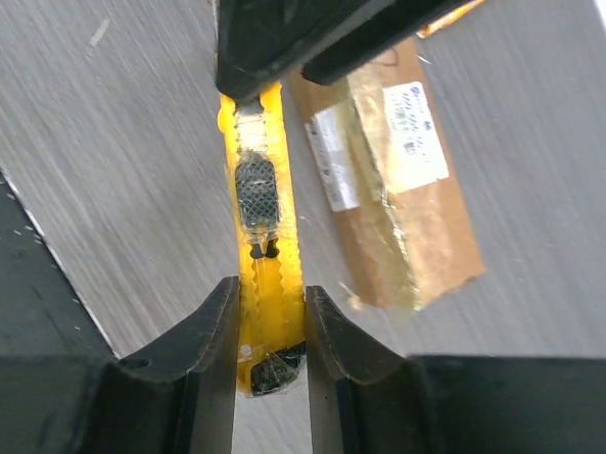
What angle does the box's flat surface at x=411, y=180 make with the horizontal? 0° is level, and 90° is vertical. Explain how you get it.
Normal (right, down, forward): (0.44, -0.12, -0.89)
Up: (0.44, -0.11, -0.89)
Result: 1°
